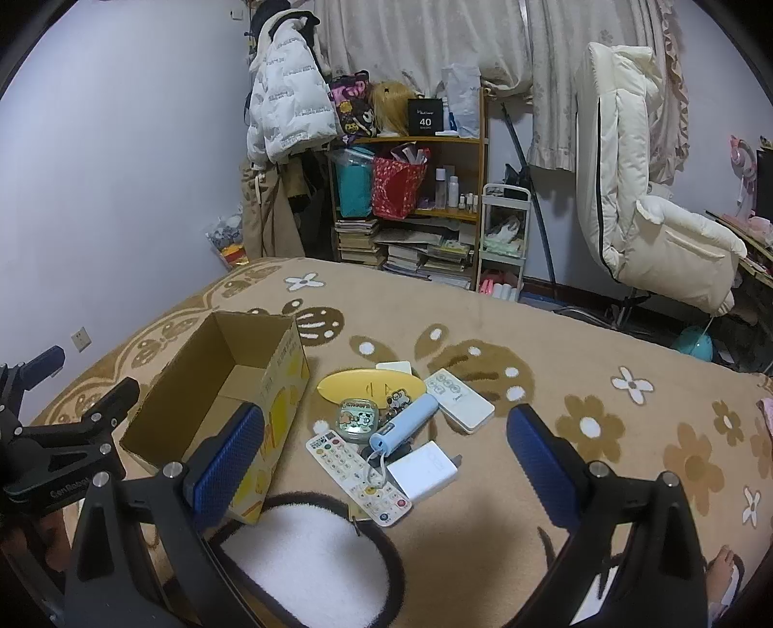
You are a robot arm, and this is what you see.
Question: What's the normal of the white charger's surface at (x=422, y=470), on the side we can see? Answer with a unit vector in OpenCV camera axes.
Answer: x=-0.10, y=-0.83, z=-0.56

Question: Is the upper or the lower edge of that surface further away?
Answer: Upper.

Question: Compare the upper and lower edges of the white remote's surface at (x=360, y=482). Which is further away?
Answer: Upper.

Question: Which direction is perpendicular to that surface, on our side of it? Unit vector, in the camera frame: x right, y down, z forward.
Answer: x=-0.04, y=-0.89, z=-0.46

